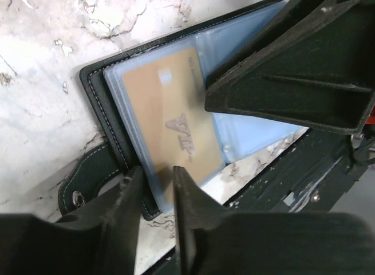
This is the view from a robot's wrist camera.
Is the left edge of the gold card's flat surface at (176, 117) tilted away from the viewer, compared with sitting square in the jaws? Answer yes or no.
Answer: no
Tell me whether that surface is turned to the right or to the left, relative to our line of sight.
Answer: right
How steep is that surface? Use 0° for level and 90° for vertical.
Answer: 1°
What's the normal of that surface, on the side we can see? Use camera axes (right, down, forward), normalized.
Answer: [0.59, 0.15, -0.79]
